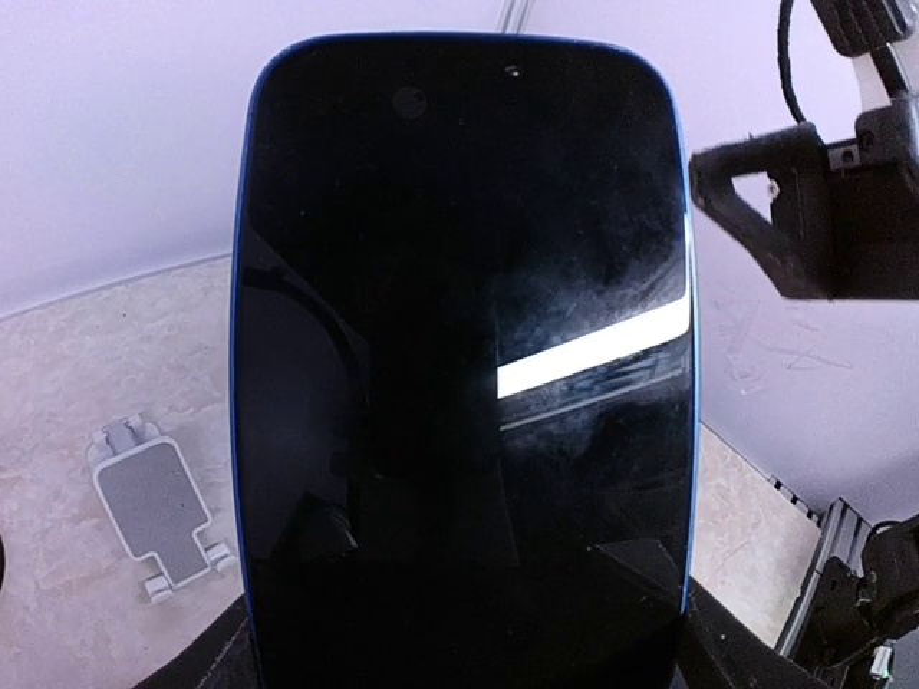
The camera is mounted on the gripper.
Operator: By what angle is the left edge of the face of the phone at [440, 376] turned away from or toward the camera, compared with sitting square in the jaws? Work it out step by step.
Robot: Normal (right, down, forward): x=0.04, y=-0.02, z=-1.00
Line between the fingertips: x=1.00, y=-0.02, z=-0.01
Result: toward by 3 degrees
